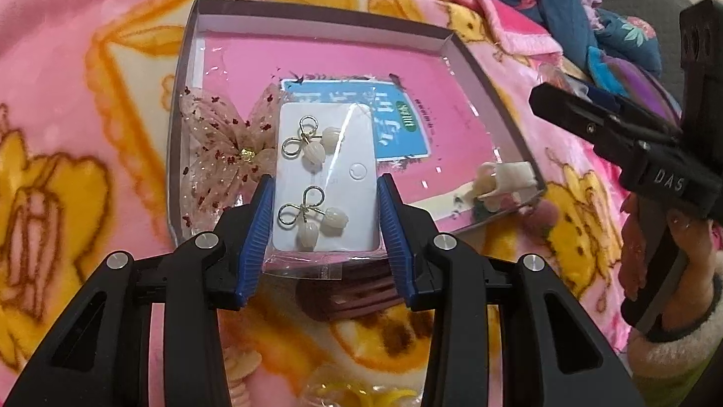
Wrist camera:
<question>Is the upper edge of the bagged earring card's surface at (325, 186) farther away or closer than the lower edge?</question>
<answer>farther away</answer>
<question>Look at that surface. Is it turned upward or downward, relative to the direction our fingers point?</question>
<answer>up</answer>
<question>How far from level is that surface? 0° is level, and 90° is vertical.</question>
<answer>19 deg</answer>
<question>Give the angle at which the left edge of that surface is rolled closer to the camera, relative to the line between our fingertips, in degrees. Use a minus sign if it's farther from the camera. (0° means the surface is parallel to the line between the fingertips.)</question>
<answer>1</answer>
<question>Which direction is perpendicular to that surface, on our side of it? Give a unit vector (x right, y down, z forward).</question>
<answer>[0.14, -0.18, -0.97]</answer>
